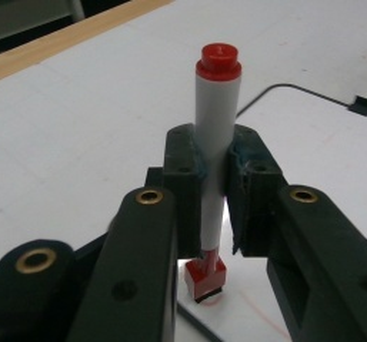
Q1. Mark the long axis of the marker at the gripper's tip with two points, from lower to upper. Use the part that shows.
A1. (206, 302) and (222, 43)

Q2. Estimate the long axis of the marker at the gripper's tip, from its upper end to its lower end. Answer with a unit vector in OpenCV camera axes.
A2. x=0.00, y=0.86, z=0.50

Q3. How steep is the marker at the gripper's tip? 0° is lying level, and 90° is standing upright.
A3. 73 degrees

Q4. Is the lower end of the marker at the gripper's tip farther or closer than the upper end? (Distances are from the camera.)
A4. farther

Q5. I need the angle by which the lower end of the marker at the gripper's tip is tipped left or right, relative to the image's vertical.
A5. left by 4 degrees

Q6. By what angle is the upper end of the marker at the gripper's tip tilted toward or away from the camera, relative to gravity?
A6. away from the camera by 17 degrees

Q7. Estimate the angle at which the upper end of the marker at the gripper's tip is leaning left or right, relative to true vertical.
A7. right by 2 degrees

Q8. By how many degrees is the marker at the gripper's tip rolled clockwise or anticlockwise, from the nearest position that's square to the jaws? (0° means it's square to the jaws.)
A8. clockwise by 1 degree

